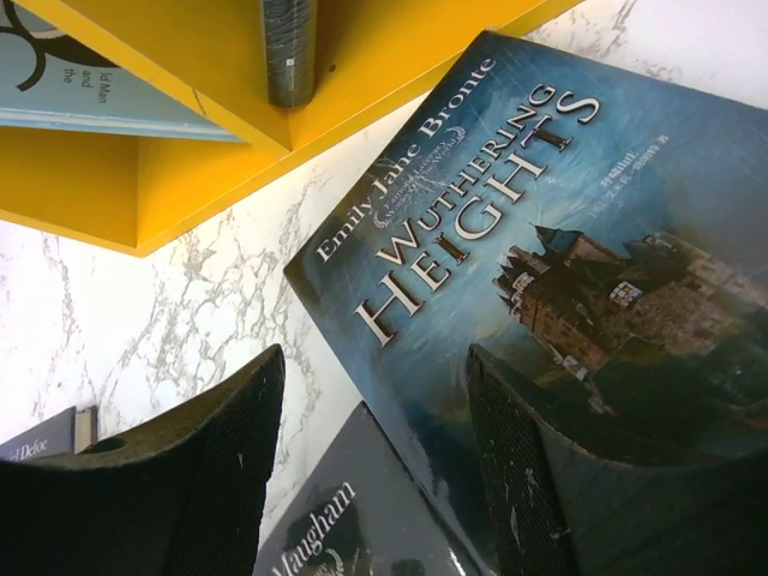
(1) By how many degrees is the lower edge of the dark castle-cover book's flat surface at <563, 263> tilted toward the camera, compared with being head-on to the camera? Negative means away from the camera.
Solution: 24
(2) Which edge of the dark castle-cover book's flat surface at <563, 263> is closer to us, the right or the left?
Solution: Right
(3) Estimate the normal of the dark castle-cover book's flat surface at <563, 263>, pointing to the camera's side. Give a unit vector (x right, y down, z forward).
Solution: [-0.56, -0.34, -0.75]
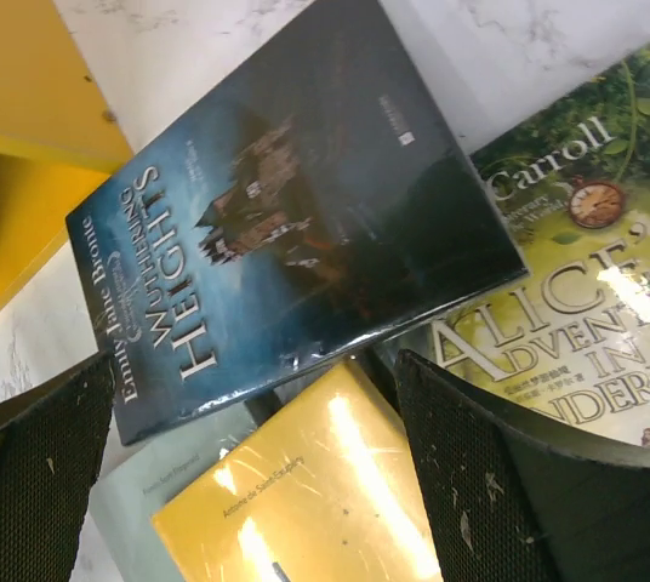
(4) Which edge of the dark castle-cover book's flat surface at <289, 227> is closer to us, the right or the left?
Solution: Right
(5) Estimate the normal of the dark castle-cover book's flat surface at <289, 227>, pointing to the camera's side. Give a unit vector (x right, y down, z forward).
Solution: [-0.43, -0.06, -0.90]
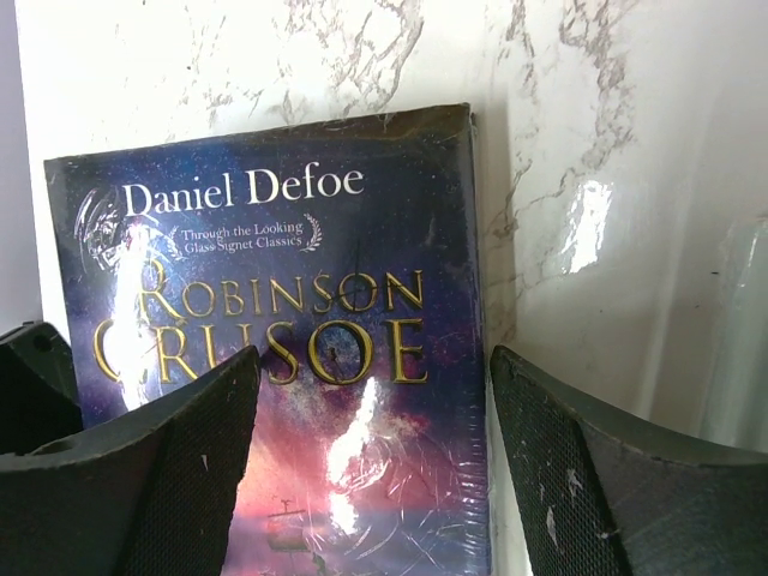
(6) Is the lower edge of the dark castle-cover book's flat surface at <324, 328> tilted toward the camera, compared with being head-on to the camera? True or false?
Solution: False
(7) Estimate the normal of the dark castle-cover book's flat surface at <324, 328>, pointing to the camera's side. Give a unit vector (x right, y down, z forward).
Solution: [-0.22, 0.12, -0.97]
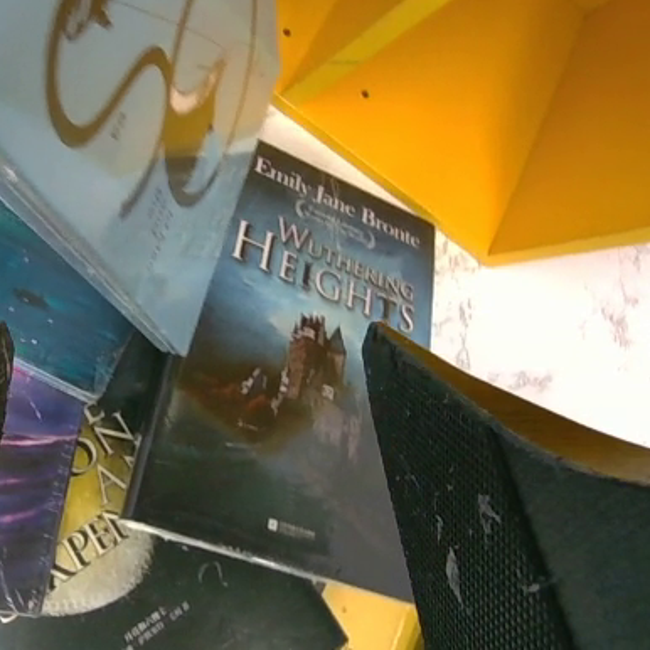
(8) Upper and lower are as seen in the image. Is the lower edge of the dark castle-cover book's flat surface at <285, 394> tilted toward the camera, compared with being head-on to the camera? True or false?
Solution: True
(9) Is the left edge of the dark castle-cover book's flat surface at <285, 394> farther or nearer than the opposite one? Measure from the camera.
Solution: Nearer
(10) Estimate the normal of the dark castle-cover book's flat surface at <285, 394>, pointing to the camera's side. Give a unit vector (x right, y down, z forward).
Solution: [0.54, -0.30, -0.79]
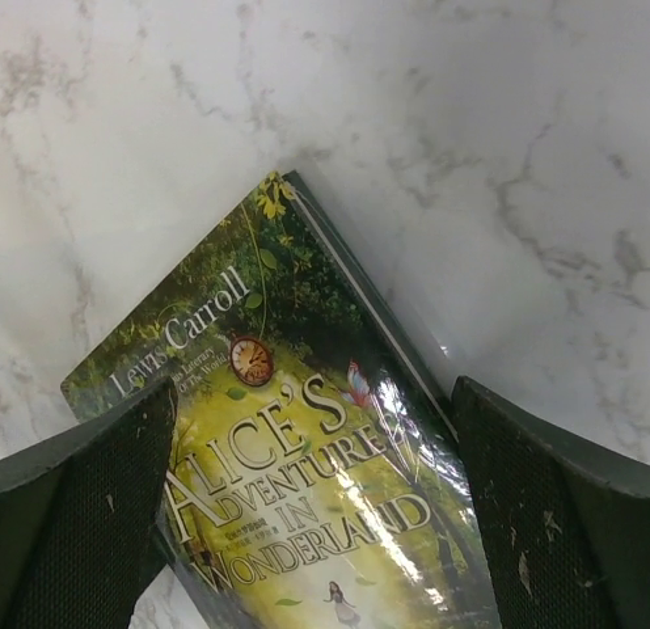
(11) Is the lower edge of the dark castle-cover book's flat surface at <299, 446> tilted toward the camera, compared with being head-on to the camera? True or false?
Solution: False
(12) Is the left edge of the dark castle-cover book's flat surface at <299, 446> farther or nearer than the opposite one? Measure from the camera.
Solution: Farther
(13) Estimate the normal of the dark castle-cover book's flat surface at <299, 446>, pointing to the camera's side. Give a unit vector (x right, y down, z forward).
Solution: [-0.43, 0.22, -0.87]
